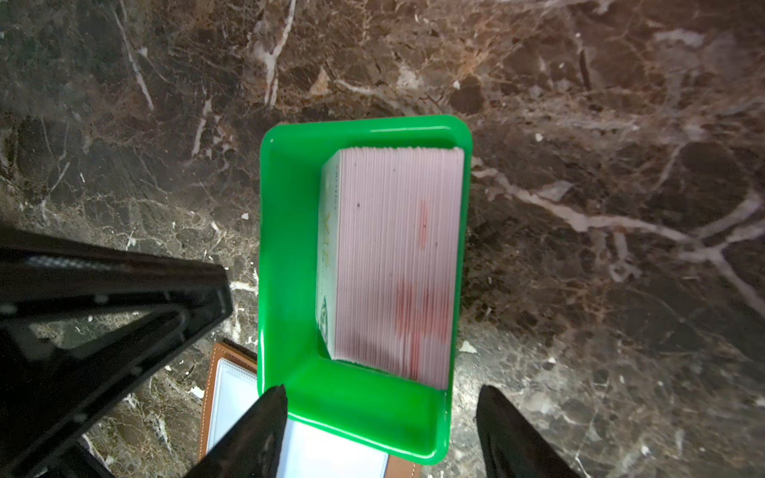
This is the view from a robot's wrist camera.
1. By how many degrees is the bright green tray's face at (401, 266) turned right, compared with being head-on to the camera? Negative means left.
-15
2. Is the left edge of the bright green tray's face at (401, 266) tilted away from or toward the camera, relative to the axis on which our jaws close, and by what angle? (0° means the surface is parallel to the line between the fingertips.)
20° away from the camera.
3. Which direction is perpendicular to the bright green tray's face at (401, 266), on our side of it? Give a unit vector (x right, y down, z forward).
x=-0.33, y=0.03, z=-0.94
